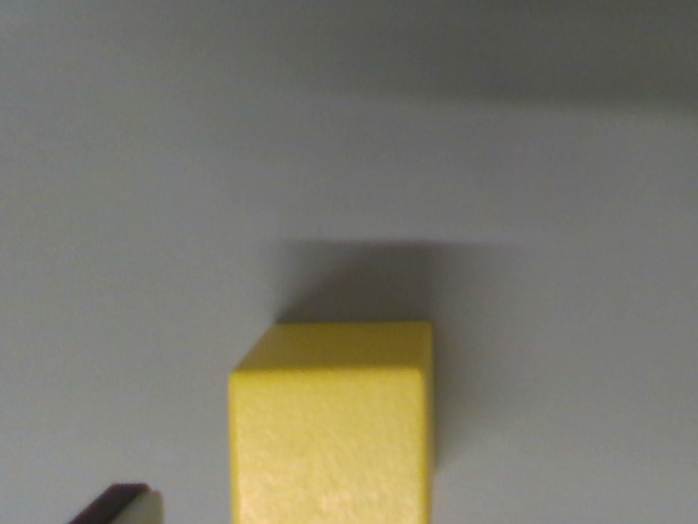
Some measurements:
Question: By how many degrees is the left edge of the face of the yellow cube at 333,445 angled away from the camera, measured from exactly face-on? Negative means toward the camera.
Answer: 4

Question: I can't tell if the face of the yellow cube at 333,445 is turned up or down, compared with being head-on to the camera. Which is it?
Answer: down

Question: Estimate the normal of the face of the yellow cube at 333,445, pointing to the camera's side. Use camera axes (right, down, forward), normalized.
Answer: (-0.06, 0.15, -0.99)

